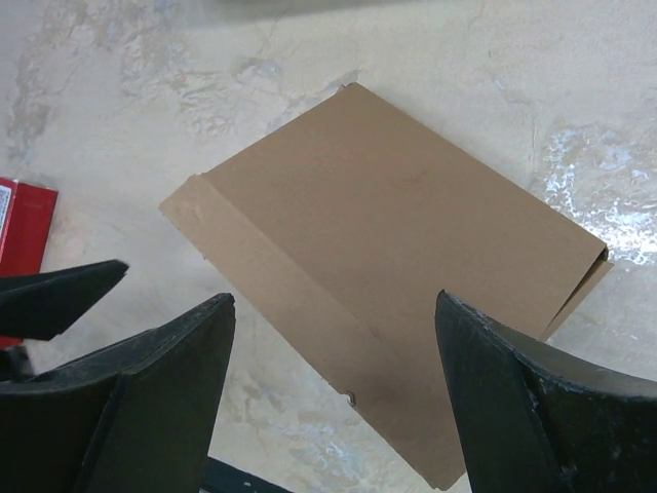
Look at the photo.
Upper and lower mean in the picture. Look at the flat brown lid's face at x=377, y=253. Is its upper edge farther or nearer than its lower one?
Farther

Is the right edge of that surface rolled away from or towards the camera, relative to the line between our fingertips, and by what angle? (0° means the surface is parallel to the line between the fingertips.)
Away by 3°

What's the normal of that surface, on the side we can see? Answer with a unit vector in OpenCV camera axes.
(0.04, -0.55, -0.83)

